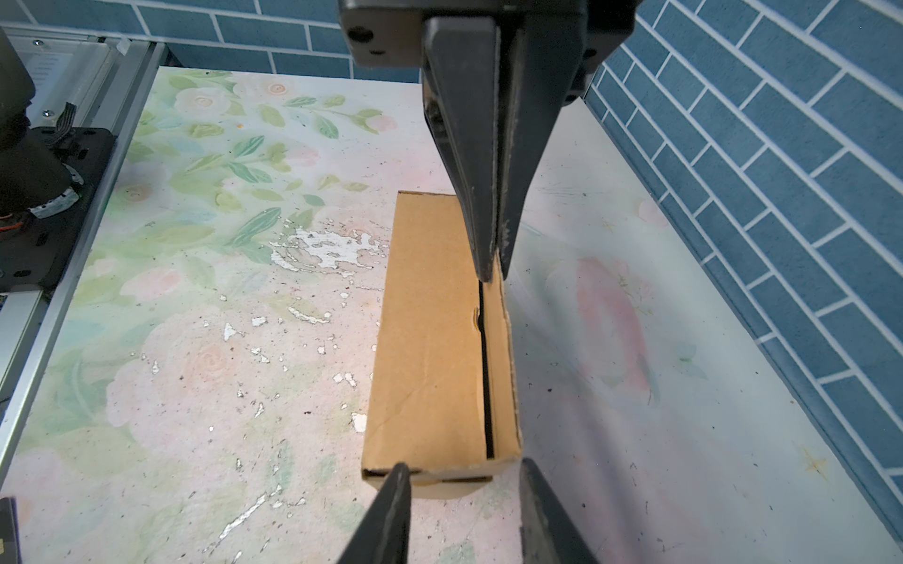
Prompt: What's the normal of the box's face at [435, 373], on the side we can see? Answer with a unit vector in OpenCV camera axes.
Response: [0.05, -0.56, -0.82]

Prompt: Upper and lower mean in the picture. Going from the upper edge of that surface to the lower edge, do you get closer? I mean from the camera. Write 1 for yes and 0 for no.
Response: 1

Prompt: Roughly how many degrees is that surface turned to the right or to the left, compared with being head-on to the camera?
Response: right by 1 degree

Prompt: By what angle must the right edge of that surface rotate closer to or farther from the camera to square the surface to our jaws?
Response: turn it closer to the camera by 4 degrees

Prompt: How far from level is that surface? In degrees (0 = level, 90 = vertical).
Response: 7 degrees

